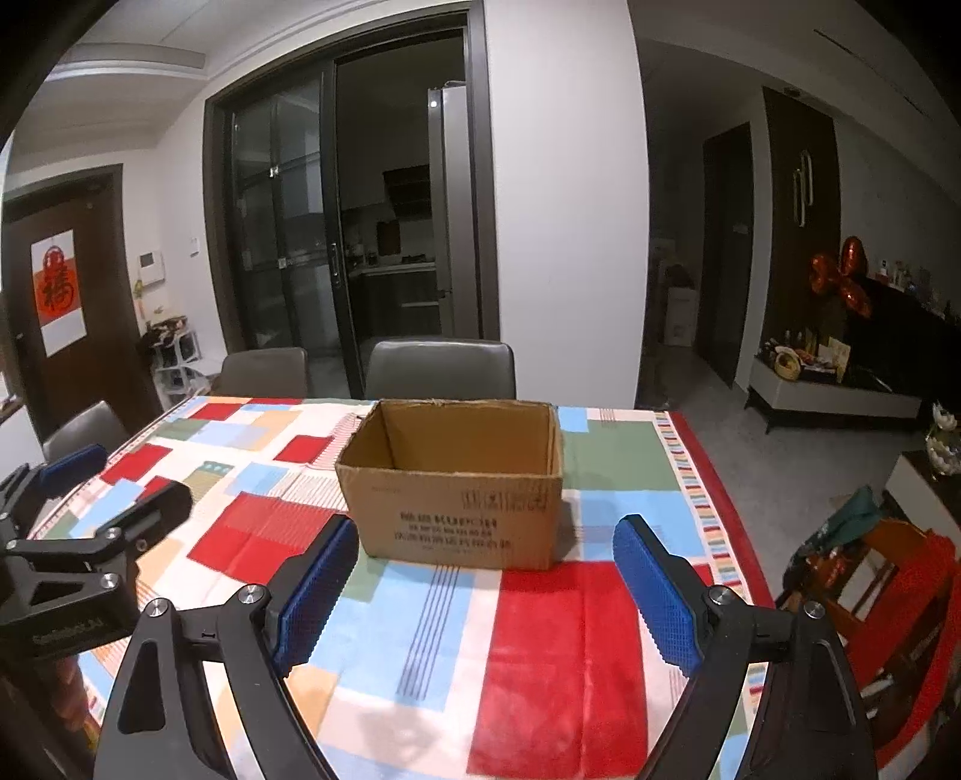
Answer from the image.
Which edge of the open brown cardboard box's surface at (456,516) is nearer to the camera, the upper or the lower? upper
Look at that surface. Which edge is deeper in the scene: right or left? left
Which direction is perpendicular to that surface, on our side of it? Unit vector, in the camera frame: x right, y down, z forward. [-0.13, 0.46, -0.88]
